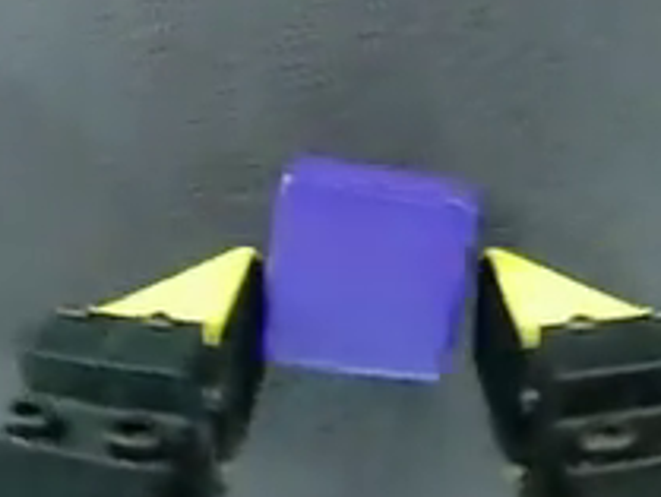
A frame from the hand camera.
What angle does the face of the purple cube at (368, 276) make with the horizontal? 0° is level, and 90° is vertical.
2 degrees
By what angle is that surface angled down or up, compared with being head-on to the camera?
15 degrees down
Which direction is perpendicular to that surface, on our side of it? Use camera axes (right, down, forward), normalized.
[-0.03, 0.21, -0.98]
